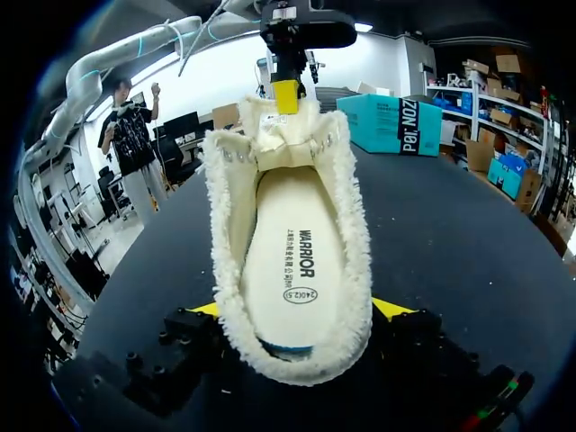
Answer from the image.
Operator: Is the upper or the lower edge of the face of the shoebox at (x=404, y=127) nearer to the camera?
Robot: The upper edge
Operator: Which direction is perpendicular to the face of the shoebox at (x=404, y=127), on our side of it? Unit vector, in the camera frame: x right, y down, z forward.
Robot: [-0.02, 0.55, -0.84]
